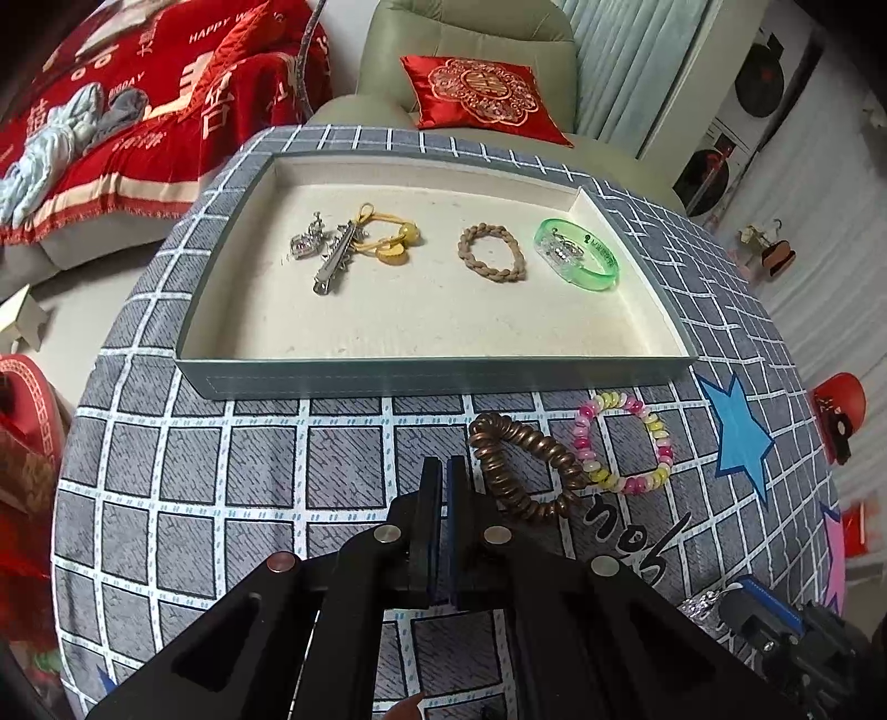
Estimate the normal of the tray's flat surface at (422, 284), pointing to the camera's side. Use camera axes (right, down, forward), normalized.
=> (0.20, -0.55, -0.81)
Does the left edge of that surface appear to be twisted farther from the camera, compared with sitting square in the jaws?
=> no
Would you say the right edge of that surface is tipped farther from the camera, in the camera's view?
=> yes
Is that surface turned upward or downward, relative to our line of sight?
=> upward
